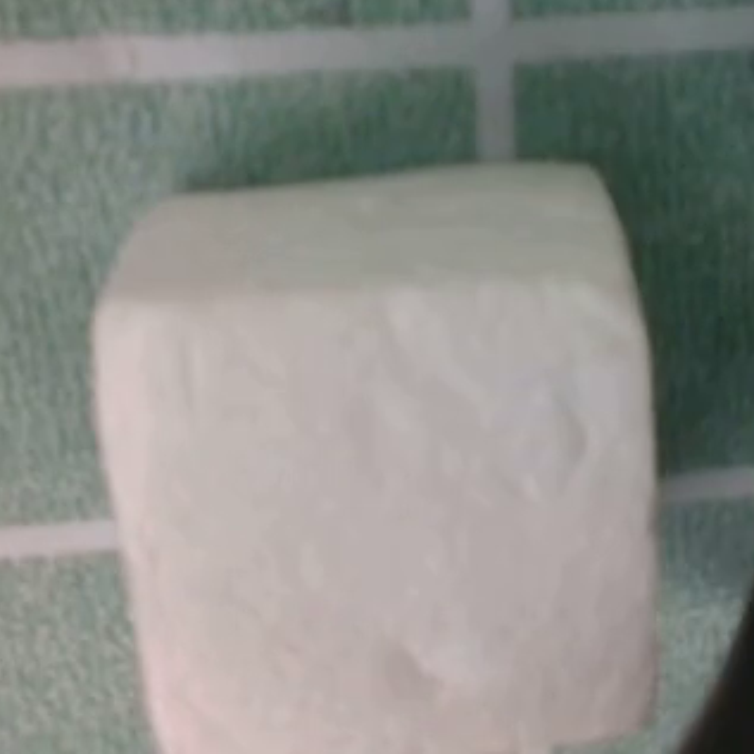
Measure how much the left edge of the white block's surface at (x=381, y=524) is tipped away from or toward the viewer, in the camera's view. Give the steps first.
Normal (right, down, forward): (-0.03, 0.35, -0.94)
Result: 1 deg away from the viewer.
